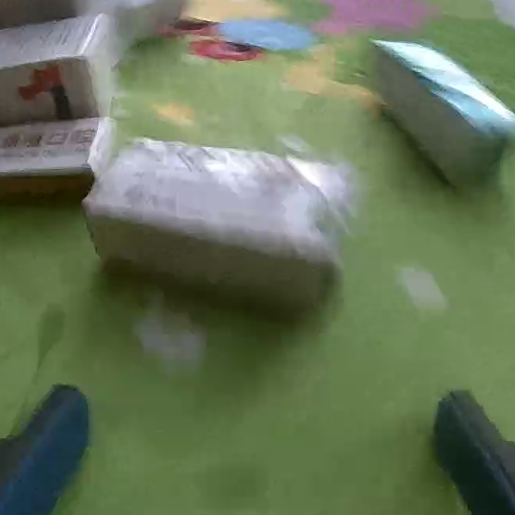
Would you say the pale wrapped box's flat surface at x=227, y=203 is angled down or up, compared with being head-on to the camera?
Up

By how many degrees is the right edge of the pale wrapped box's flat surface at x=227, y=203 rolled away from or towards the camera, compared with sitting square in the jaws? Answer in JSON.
{"direction": "towards", "degrees": 3}

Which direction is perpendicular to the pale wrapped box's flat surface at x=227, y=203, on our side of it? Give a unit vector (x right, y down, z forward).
(-0.05, -0.60, -0.80)

